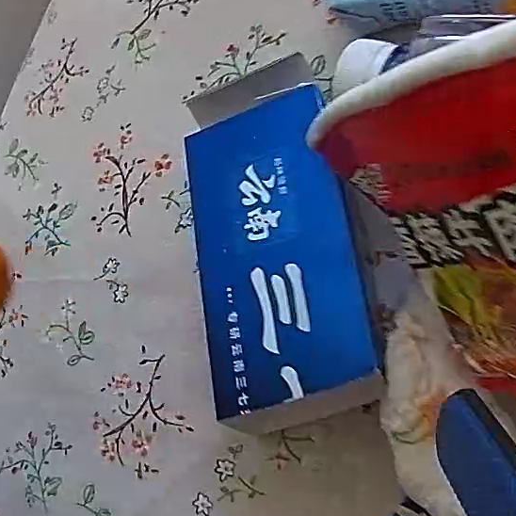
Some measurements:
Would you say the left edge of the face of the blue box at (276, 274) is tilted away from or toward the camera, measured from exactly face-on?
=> away
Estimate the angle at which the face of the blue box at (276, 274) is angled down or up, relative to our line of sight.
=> up by 15°
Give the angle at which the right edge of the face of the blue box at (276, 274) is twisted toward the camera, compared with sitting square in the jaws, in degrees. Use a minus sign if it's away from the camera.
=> 32
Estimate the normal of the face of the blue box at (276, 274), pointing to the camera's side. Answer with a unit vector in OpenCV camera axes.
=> [-0.46, -0.26, -0.85]
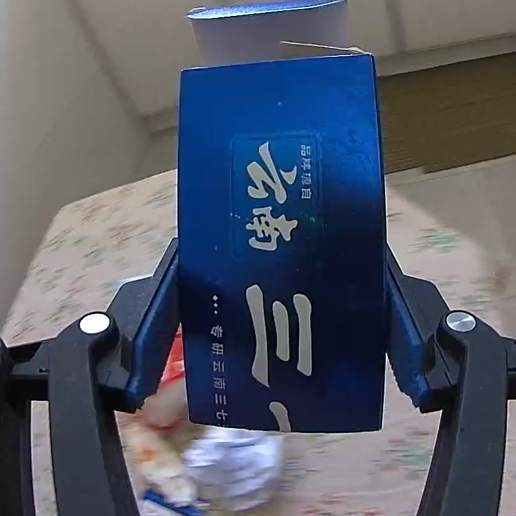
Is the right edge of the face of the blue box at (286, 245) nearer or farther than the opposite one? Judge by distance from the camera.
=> nearer
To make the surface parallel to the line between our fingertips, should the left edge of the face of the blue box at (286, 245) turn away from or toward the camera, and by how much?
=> turn it toward the camera by 12°
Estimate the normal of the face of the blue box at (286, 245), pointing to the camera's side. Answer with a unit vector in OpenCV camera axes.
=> [-0.26, 0.09, -0.96]
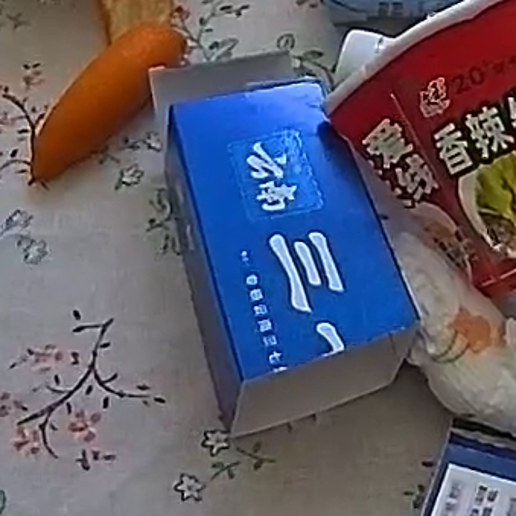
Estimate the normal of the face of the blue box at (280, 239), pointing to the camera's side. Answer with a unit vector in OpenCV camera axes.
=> [-0.04, -0.48, -0.88]
